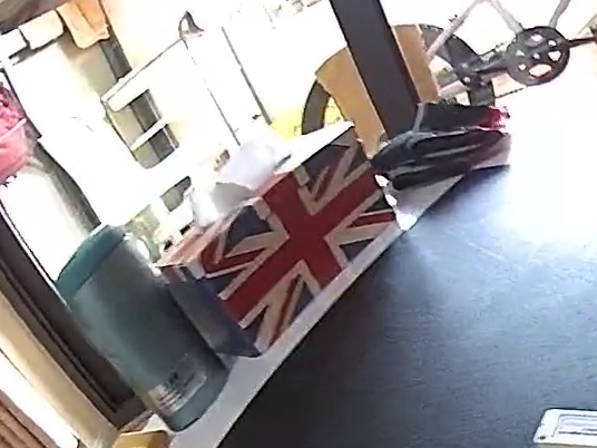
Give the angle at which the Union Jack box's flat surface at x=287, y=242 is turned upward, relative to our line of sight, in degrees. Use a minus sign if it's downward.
1

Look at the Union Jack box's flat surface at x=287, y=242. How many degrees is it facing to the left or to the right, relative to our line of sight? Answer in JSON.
{"direction": "right", "degrees": 28}

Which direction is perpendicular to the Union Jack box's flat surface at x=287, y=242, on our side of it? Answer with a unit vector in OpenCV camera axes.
(0.48, -0.04, -0.88)

